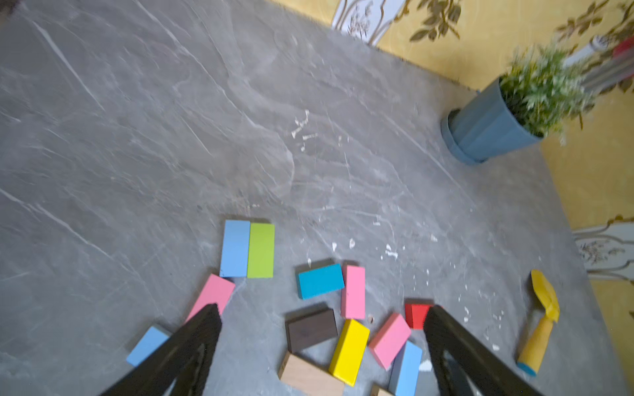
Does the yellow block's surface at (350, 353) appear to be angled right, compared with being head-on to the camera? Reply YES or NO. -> YES
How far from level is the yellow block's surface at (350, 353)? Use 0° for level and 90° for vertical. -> 1°
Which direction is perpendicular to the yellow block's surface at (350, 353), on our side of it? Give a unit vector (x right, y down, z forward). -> x=0.34, y=-0.32, z=-0.88
